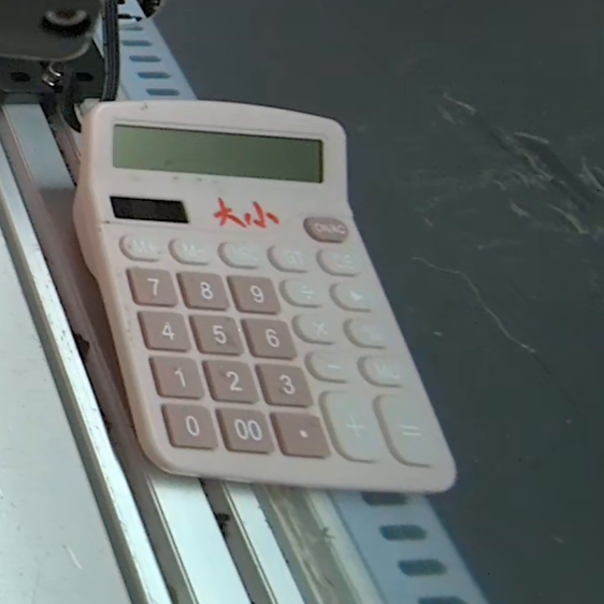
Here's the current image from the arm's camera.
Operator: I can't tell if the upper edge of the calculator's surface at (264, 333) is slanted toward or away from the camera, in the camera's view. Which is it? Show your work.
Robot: Normal (right, down, forward): x=0.64, y=-0.31, z=-0.71
Result: away from the camera
